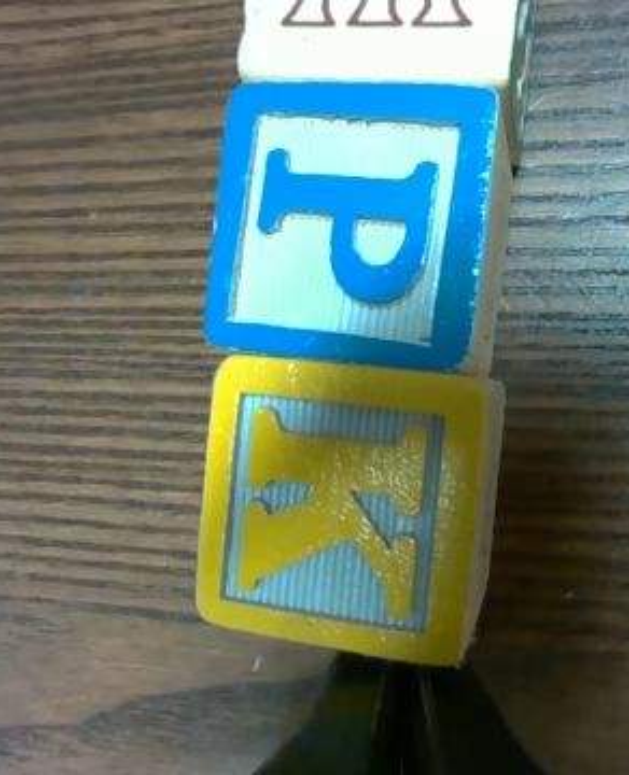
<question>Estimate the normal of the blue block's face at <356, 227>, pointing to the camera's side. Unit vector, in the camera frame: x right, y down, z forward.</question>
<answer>[-0.33, 0.03, -0.94]</answer>
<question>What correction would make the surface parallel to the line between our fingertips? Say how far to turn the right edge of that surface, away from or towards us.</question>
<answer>Turn it away from us by 12°</answer>
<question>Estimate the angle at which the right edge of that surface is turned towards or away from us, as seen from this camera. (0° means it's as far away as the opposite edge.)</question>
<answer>Towards by 16°</answer>
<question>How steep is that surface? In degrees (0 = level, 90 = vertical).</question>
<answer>2°</answer>
